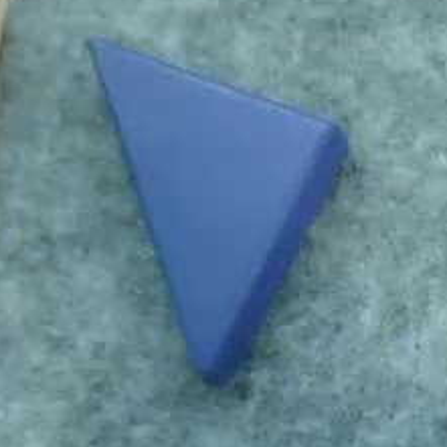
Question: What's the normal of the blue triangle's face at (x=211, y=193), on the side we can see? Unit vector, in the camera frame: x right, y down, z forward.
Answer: [-0.42, -0.33, -0.84]

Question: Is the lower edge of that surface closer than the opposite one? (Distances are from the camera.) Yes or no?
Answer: yes

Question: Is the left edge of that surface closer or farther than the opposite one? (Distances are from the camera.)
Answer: farther

